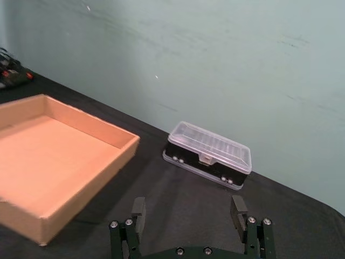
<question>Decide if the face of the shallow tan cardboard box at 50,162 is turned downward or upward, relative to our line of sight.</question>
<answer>Up.</answer>
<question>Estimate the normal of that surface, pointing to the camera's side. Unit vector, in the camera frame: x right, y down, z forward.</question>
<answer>x=0.30, y=-0.85, z=-0.43</answer>
